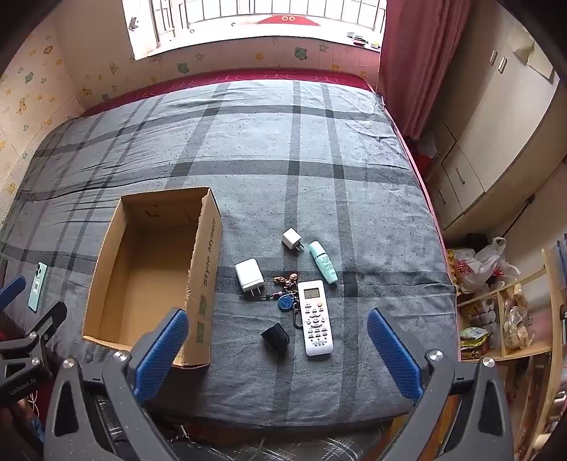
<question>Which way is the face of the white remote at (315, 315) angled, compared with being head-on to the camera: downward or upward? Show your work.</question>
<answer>Normal (right, down, forward): (-0.04, -0.56, -0.83)
Result: upward</answer>
